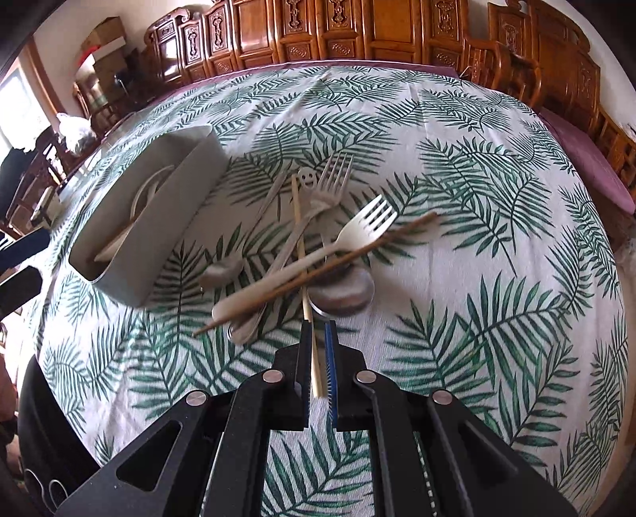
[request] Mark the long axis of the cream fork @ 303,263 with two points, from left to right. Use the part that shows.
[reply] 211,316 and 396,212
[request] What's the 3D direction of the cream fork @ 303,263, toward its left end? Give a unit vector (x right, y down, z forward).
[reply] x=-0.85, y=0.48, z=-0.20
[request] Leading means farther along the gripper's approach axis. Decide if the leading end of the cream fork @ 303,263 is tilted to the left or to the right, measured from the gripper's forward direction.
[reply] right
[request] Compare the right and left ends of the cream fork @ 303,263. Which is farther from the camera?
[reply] right
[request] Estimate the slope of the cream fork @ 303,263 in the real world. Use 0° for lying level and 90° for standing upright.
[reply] 2 deg
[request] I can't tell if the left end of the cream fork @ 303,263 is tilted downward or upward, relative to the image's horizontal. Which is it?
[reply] down
